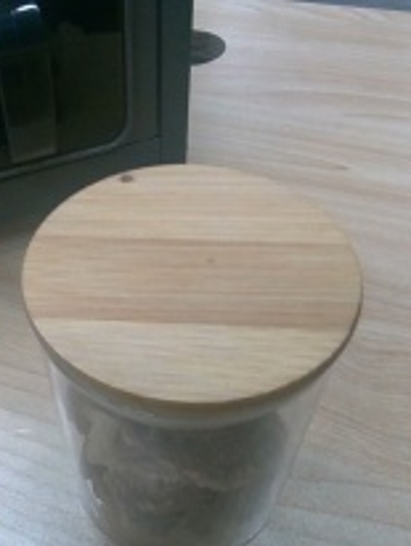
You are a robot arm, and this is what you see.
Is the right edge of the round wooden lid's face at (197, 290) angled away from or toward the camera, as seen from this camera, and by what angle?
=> Away from the camera by 3 degrees.
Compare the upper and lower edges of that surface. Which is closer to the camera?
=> The lower edge.
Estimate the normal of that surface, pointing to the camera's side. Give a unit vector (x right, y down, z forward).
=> [0.05, -0.70, -0.71]
